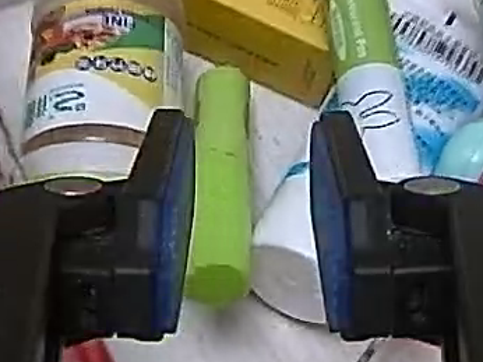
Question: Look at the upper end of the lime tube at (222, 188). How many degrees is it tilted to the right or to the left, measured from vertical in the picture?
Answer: 0°.

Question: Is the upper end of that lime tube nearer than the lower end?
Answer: No.

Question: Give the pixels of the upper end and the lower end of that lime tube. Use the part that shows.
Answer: (223, 66) and (221, 309)

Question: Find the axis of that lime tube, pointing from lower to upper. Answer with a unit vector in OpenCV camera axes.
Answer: x=-0.01, y=-0.76, z=0.65

